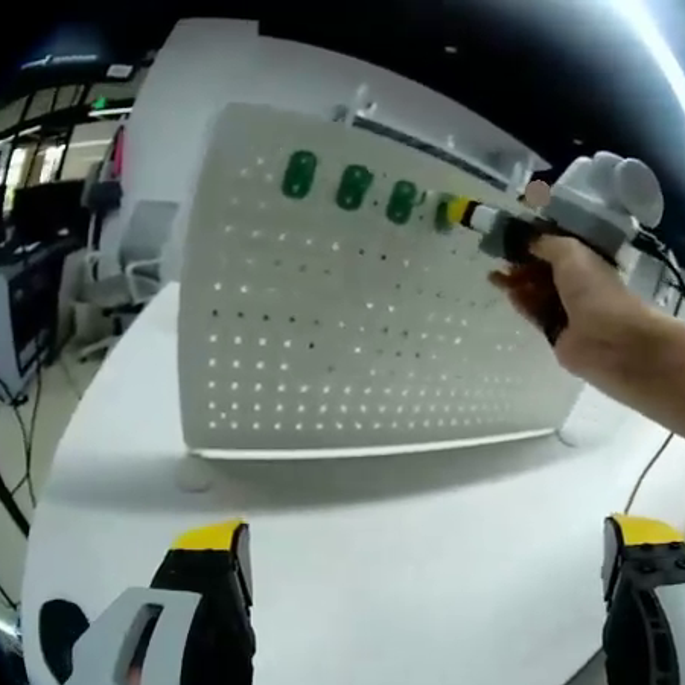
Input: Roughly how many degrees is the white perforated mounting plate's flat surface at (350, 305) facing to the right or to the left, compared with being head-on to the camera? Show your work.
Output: Normal (right, down, forward): (0.26, 0.41, -0.87)
Result: 17° to the right
